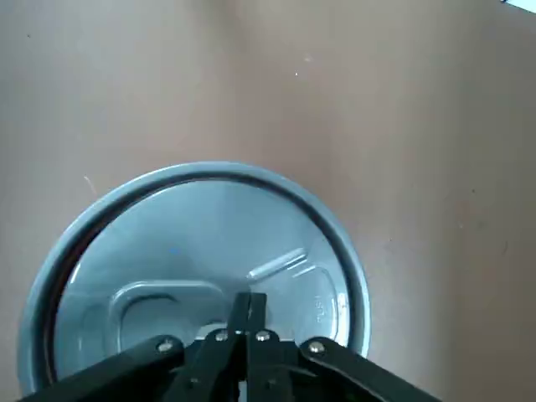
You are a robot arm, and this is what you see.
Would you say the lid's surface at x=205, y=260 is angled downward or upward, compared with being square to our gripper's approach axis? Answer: Upward.
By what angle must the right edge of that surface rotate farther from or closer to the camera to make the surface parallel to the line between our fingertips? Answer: Turn it closer to the camera by 15°.
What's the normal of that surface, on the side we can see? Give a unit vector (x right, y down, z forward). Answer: (0.23, -0.09, -0.97)
